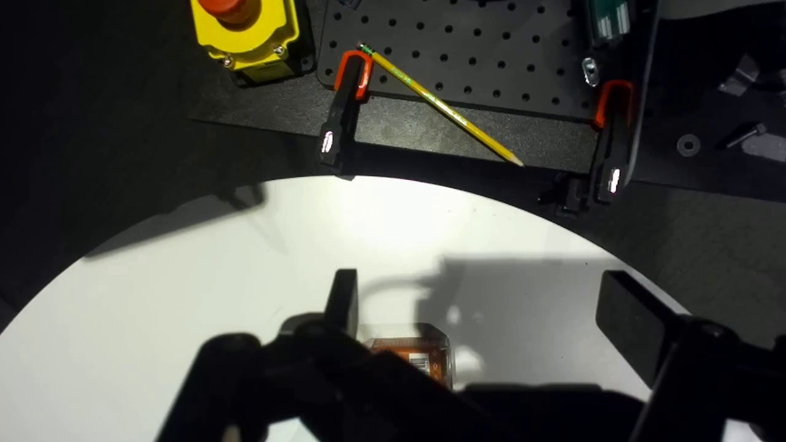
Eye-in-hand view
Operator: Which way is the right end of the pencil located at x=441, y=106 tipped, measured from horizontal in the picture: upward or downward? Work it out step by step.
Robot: Ends: right x=522, y=166; left x=358, y=44
Result: Downward
